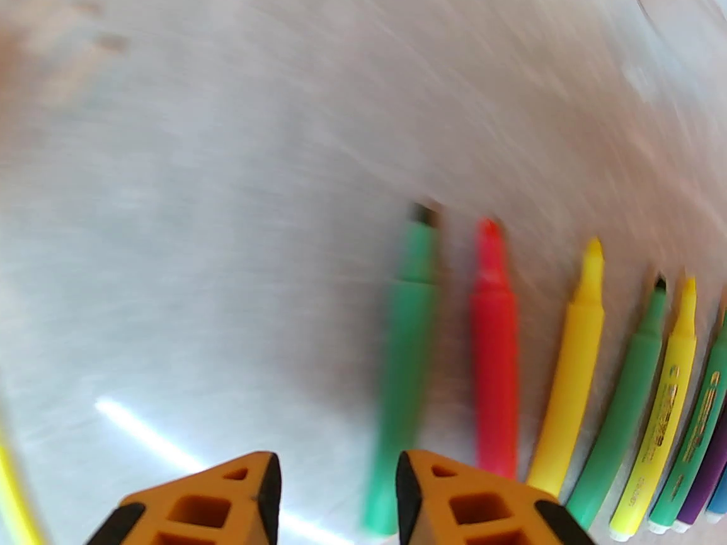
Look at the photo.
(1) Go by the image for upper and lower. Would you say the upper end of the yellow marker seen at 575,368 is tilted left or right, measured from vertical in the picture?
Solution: Right
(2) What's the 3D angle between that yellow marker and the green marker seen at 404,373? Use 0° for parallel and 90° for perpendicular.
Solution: 7°
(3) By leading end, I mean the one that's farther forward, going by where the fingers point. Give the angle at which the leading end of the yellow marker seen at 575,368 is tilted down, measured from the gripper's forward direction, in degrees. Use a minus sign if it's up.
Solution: -51
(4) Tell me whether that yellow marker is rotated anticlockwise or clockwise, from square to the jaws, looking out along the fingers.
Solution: Clockwise
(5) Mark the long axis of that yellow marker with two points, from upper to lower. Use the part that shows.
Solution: 593,237 and 539,493
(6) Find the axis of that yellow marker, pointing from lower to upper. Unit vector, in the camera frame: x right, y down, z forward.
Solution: [0.22, -0.96, 0.15]
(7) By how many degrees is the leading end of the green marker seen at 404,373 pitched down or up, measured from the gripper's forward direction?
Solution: Up by 55°
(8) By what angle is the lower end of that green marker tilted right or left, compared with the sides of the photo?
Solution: Left by 9°
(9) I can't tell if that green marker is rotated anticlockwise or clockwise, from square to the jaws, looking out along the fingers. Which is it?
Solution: Clockwise
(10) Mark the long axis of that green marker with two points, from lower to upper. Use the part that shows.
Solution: 373,534 and 424,205
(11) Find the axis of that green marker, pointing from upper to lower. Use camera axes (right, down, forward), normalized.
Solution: [-0.13, 0.99, -0.08]
